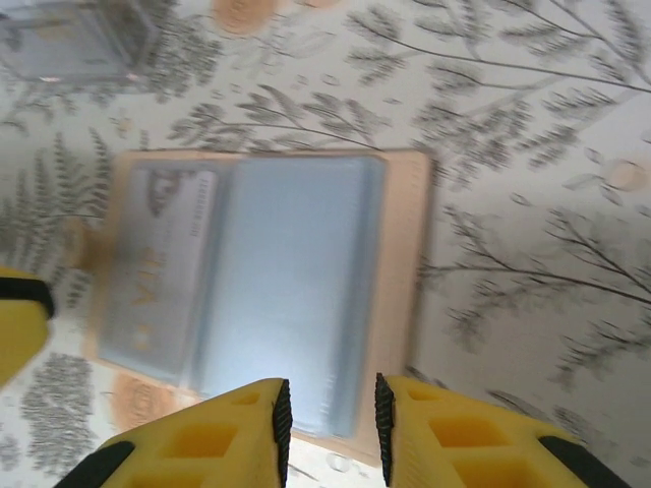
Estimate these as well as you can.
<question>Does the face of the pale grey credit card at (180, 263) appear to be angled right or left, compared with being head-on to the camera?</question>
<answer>Left</answer>
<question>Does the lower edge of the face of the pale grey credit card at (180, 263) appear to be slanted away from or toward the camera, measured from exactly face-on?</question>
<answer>Toward the camera</answer>
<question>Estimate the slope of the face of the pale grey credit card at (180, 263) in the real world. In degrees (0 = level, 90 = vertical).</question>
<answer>5°</answer>
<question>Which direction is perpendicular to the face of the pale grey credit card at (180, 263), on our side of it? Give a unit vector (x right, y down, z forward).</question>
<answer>x=-0.42, y=-0.22, z=-0.88</answer>
